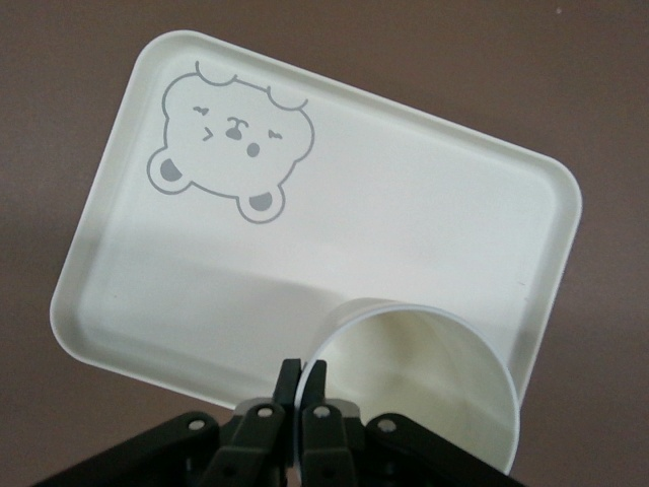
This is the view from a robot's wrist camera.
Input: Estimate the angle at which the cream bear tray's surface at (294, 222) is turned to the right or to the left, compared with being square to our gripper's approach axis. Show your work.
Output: Normal (right, down, forward): [0.04, -0.03, -1.00]
Fingers: [0.01, -0.08, 1.00]
Result: 3° to the right
